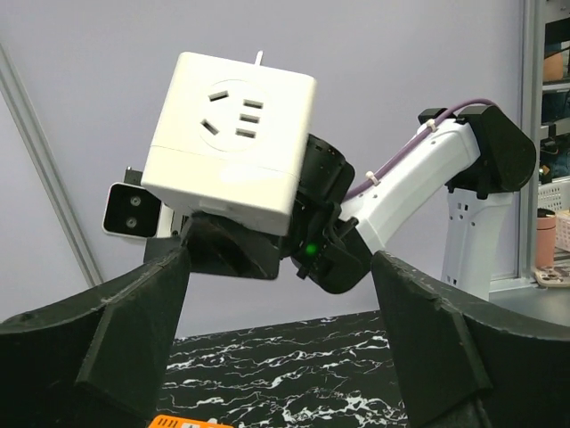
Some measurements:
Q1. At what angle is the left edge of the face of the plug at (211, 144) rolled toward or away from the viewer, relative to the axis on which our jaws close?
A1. 1 degree toward the viewer

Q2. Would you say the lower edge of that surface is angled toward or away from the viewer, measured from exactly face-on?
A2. toward the viewer

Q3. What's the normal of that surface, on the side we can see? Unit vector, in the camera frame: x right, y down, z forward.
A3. (0.02, -0.22, -0.98)

